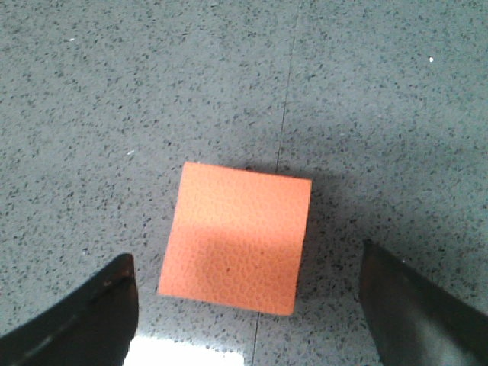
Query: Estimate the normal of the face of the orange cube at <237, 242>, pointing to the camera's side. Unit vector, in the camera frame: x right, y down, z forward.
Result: (-0.05, -0.22, -0.97)
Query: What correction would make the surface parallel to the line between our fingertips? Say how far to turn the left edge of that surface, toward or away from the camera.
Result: turn it toward the camera by 2°
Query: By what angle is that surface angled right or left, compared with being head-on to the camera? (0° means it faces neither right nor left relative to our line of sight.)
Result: left by 4°
